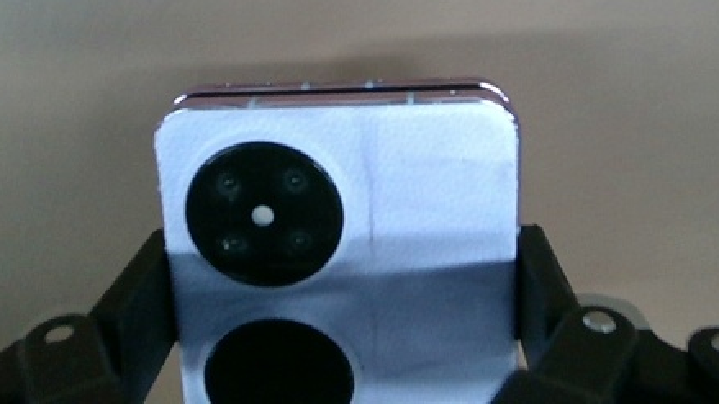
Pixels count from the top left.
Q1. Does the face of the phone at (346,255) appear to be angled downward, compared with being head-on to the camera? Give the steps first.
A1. Normal (right, down, forward): (-0.01, 0.44, -0.90)
Result: yes

